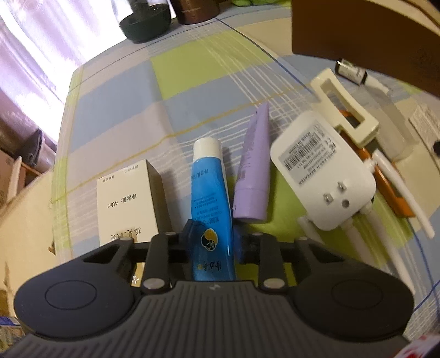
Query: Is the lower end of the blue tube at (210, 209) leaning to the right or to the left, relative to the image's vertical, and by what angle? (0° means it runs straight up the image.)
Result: 4° right
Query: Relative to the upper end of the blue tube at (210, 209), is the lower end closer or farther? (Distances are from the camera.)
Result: closer
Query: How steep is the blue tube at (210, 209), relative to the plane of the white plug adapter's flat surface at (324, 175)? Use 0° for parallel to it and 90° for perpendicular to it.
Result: 7°
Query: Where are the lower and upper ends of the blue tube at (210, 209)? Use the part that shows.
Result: (215, 281) and (206, 137)
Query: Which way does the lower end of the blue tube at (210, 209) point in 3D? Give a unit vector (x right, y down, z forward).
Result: x=0.07, y=0.95, z=-0.29
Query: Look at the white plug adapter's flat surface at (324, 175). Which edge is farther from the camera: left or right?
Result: left
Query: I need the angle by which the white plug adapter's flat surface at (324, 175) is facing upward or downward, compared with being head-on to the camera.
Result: 4° up
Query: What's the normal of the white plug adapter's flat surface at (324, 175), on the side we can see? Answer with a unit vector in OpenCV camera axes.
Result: x=-0.68, y=-0.05, z=-0.73
